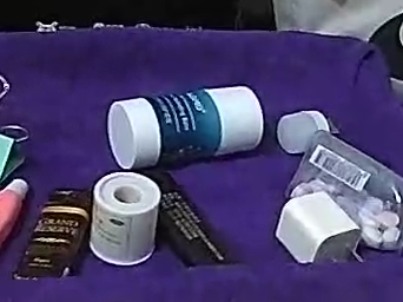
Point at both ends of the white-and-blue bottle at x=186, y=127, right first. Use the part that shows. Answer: x=264, y=115 and x=107, y=141
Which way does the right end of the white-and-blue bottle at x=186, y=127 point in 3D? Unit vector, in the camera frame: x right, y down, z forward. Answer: (0.89, -0.16, 0.43)
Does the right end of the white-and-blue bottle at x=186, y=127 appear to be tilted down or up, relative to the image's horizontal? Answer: up
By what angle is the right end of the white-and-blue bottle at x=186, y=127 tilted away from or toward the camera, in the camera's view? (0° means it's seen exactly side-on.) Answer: 25° away
